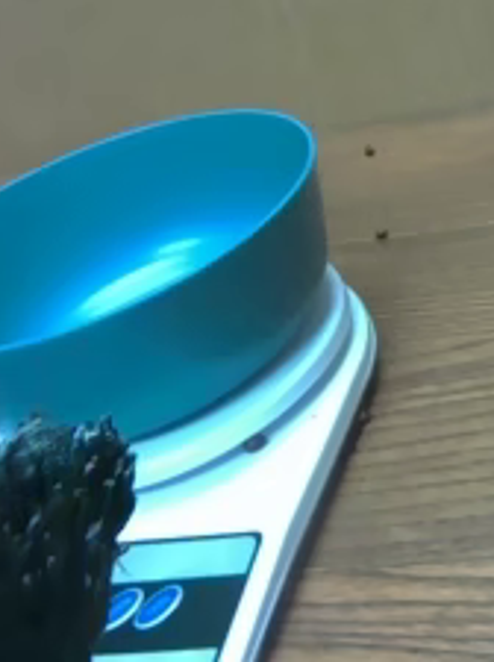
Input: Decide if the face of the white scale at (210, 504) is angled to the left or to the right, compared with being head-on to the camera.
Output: left
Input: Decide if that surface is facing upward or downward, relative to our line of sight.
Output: up
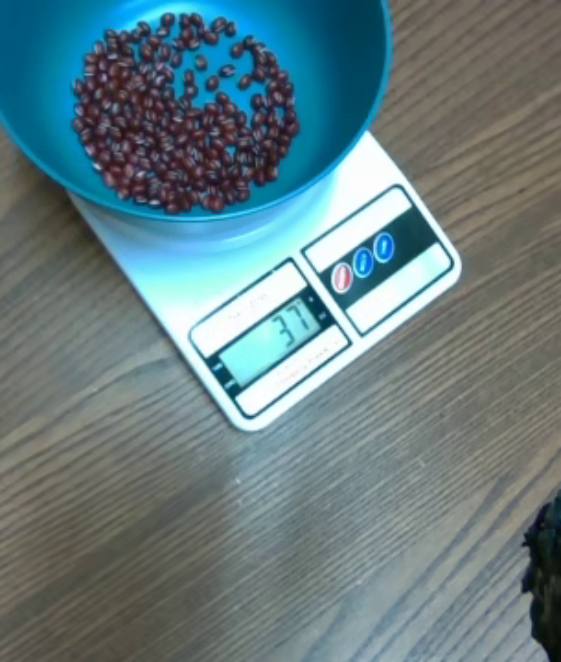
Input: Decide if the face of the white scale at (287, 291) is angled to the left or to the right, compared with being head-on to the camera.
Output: right
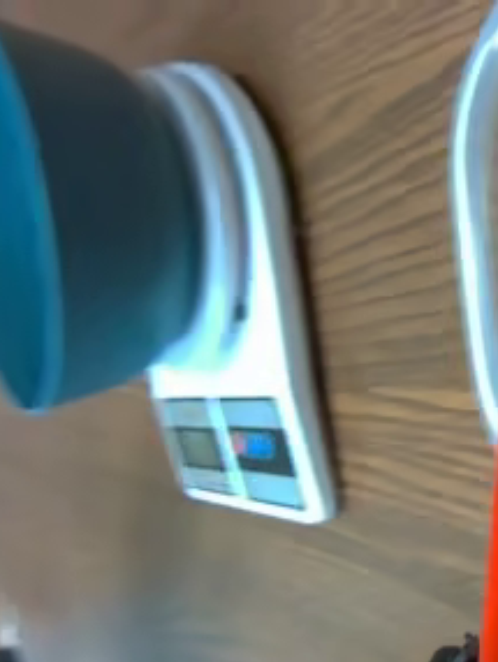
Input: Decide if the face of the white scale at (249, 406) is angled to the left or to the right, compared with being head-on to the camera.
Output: left
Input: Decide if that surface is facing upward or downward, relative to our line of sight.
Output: down
